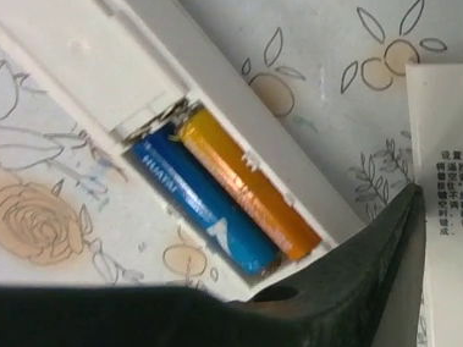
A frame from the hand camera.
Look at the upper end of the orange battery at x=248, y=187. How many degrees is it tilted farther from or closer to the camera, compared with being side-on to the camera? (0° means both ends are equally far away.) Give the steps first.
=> Ends: upper x=185, y=118; lower x=308, y=253
Axis, lower to upper (right, down, forward): [-0.64, -0.76, -0.13]
Result: Closer by 10°.
